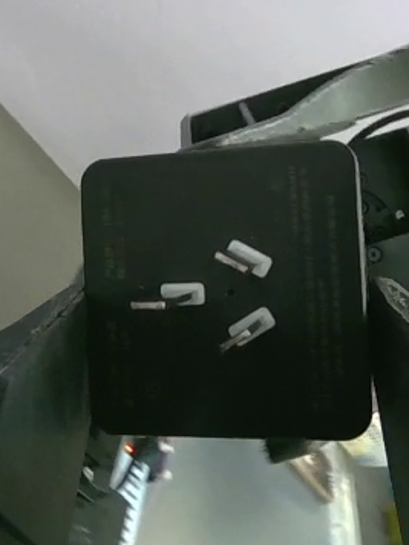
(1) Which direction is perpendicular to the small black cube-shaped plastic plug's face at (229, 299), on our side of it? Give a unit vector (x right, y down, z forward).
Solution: x=-0.21, y=0.09, z=-0.97
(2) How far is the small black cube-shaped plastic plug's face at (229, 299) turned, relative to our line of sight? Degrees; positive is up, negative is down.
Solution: -8
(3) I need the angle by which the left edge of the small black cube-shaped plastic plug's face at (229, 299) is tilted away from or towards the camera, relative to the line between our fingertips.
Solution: 8 degrees away
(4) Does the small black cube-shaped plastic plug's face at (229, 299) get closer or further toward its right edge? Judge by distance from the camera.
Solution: closer
